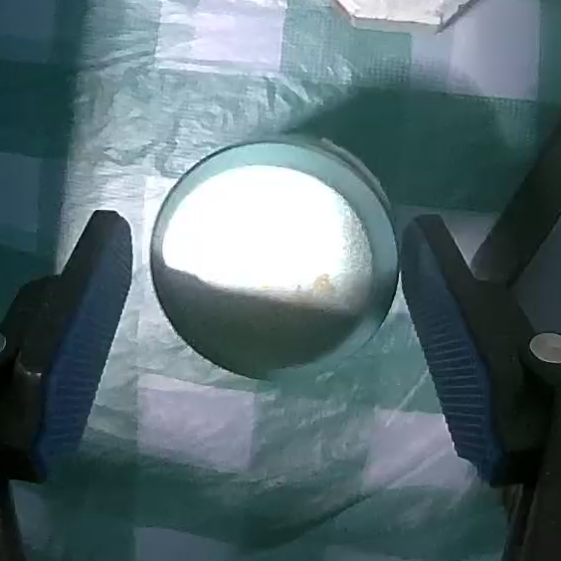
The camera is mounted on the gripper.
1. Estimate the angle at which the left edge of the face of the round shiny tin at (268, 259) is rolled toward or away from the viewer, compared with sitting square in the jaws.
9° away from the viewer
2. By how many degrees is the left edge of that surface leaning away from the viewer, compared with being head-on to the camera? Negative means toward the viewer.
8
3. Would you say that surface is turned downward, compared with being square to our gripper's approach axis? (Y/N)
N
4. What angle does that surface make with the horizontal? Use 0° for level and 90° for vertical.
4°
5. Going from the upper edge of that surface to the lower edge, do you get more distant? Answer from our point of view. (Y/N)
Y
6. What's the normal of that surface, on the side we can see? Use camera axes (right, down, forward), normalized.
(-0.12, 0.32, -0.94)
